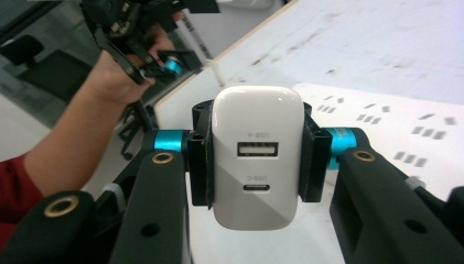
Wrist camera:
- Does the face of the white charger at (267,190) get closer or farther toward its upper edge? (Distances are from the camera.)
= Closer
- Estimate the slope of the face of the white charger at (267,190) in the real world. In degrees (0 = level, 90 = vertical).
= 64°
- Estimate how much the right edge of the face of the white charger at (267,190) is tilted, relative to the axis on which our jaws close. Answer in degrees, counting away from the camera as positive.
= -2
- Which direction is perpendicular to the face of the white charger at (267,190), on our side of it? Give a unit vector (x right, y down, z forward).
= (-0.02, 0.19, -0.98)
